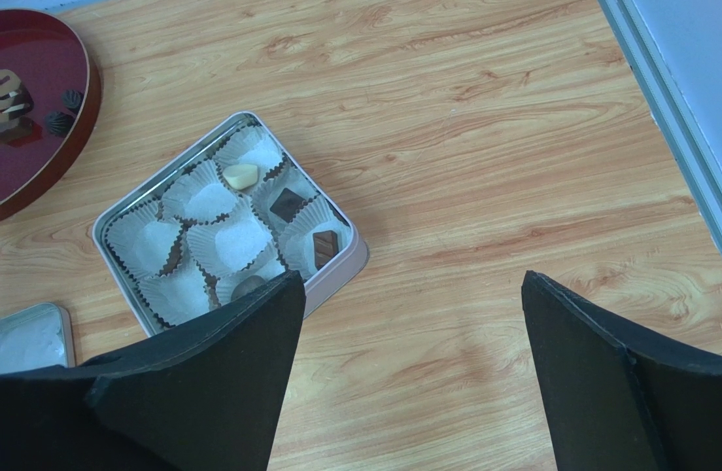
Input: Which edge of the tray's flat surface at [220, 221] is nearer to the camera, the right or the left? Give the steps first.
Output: Normal (right, down, forward): x=-0.20, y=-0.33, z=-0.92
Result: Right
